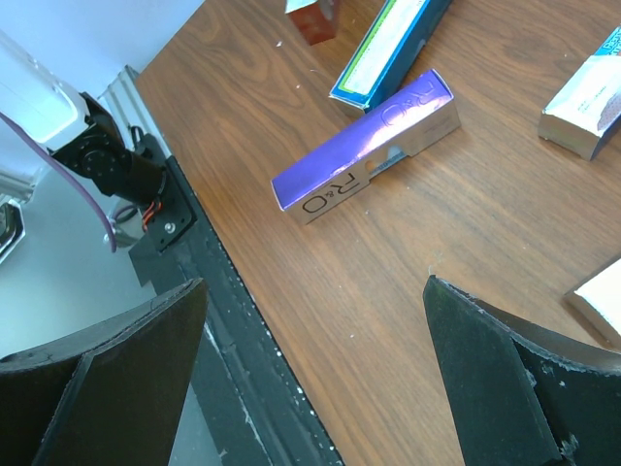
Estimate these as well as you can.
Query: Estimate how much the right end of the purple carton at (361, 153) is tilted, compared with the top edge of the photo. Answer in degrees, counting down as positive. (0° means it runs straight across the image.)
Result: -36
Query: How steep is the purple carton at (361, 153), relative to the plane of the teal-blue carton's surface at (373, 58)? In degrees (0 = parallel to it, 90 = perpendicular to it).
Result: 1 degree
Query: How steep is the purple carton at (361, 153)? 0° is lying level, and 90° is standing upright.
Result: 2 degrees
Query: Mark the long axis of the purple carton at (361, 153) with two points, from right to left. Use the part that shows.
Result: (449, 89) and (283, 211)
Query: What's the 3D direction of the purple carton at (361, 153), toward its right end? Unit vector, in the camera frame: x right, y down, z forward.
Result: (0.78, -0.55, -0.29)
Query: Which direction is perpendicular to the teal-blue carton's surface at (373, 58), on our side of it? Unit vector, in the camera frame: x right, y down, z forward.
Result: (-0.46, -0.27, -0.85)
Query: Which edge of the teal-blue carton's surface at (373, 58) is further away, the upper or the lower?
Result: the upper edge
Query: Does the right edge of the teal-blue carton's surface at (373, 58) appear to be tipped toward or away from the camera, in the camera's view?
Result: toward the camera
